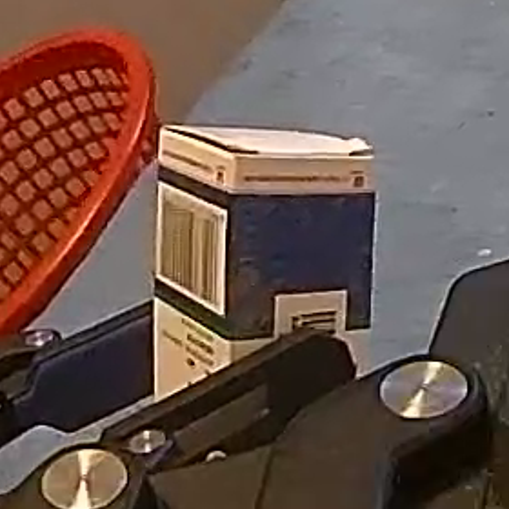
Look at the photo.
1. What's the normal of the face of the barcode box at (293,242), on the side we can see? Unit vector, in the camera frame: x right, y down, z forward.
x=0.37, y=0.27, z=-0.89
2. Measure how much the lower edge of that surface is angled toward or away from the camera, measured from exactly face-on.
away from the camera by 17 degrees
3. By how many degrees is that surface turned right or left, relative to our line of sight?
right by 25 degrees
